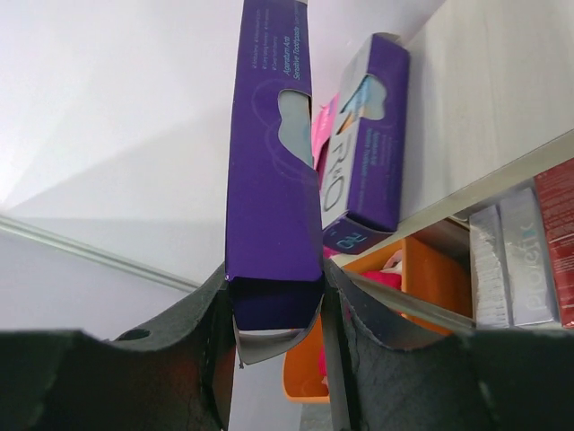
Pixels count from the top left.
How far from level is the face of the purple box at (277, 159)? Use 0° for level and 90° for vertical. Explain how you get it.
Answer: Normal (right, down, forward): (0.17, -0.49, -0.86)
Up: (-0.90, -0.36, -0.26)
Result: 75 degrees
